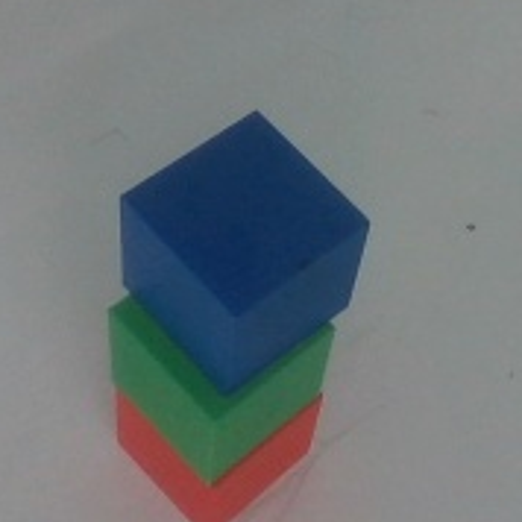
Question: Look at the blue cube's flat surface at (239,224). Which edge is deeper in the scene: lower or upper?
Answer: the upper edge

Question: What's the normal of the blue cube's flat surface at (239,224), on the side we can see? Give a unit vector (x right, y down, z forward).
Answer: (0.04, -0.49, -0.87)

